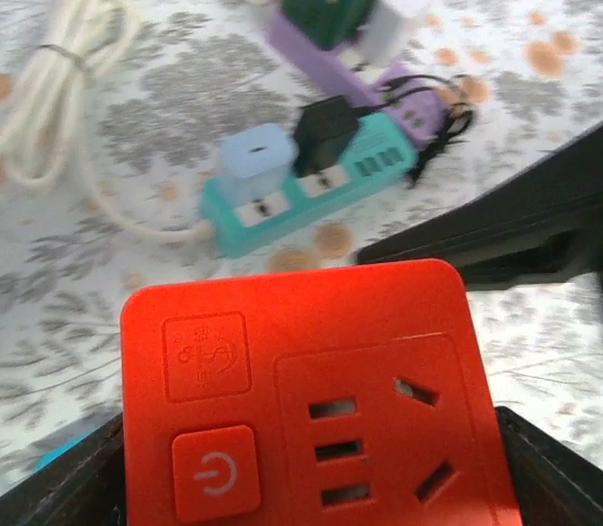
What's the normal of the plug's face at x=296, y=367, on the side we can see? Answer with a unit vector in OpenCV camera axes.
x=0.13, y=-0.30, z=-0.94
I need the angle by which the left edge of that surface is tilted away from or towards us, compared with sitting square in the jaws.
10° towards
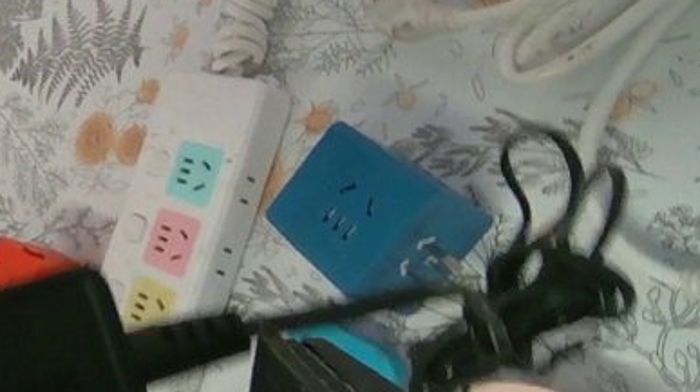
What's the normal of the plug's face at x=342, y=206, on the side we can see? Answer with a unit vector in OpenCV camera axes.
x=-0.47, y=-0.24, z=-0.85
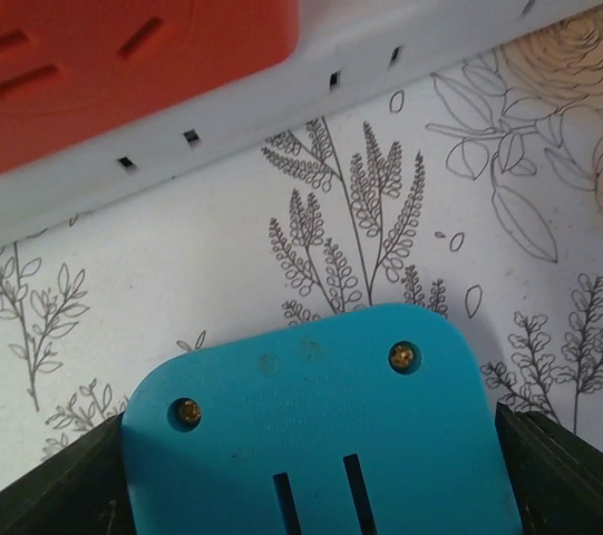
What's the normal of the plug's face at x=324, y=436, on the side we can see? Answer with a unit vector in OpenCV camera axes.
x=-0.04, y=-0.17, z=-0.98
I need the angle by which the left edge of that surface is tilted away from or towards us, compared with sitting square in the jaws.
2° towards
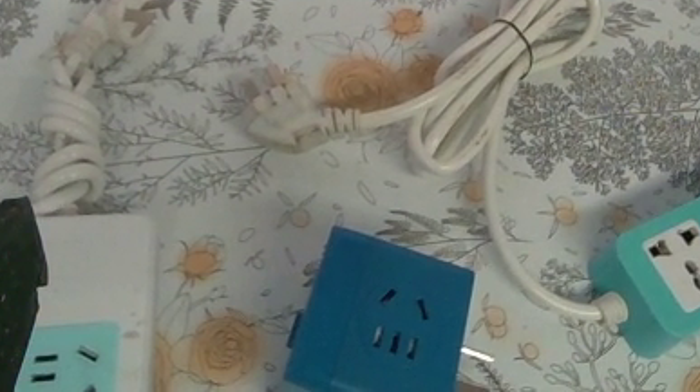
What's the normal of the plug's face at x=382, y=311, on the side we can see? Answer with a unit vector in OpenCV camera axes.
x=0.15, y=-0.44, z=-0.89
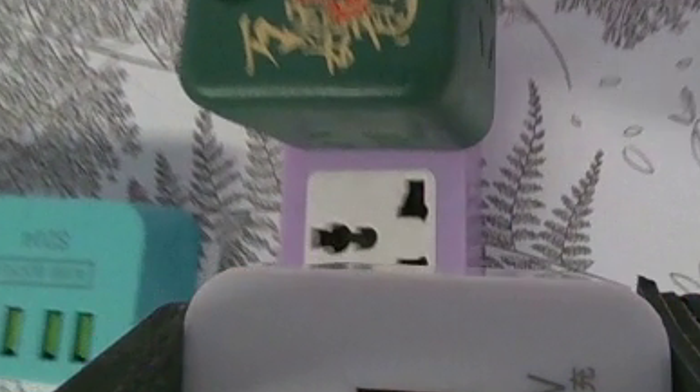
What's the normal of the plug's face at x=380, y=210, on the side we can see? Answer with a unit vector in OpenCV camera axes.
x=-0.30, y=-0.05, z=-0.95
